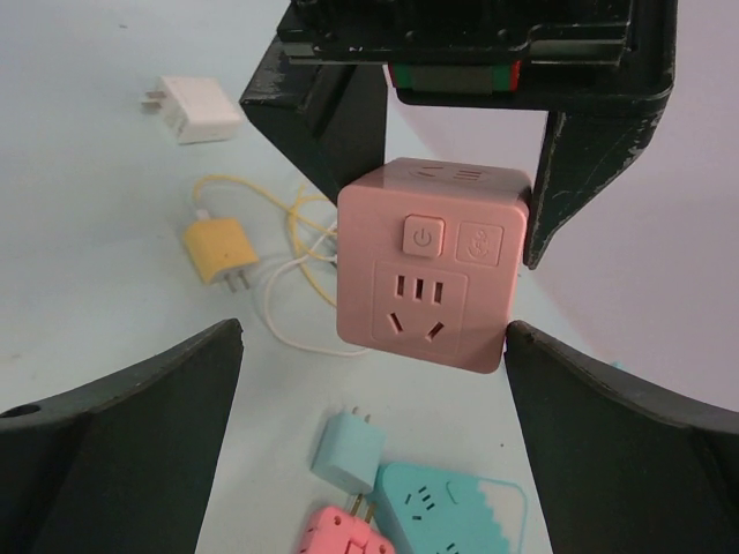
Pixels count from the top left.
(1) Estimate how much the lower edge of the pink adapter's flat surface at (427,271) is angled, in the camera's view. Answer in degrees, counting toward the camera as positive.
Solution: -20
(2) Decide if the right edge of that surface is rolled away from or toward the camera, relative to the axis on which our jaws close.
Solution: Toward the camera
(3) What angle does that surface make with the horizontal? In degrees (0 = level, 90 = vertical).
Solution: 81°
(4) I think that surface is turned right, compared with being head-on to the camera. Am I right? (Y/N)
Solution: N
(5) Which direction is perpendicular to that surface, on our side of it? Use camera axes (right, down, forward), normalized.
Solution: [-0.38, 0.34, -0.86]
